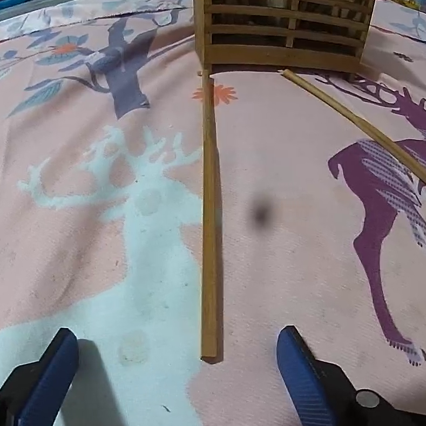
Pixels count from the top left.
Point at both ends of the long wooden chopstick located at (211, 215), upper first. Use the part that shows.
(207, 69) and (211, 362)

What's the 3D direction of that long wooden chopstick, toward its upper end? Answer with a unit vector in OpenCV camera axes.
[-0.01, -0.78, 0.63]

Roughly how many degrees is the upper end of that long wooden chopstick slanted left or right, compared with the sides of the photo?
1 degree left

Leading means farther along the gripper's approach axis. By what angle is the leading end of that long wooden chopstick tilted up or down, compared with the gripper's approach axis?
42 degrees up

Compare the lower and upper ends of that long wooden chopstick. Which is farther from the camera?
upper

